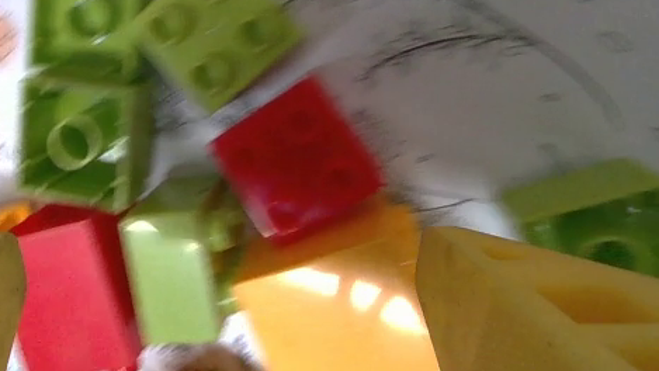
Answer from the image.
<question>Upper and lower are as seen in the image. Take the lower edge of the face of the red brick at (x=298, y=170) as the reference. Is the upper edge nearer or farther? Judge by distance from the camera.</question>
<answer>Nearer</answer>
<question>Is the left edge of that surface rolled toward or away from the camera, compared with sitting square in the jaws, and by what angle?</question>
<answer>14° away</answer>
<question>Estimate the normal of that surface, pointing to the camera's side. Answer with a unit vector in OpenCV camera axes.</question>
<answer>[-0.05, 0.22, -0.97]</answer>
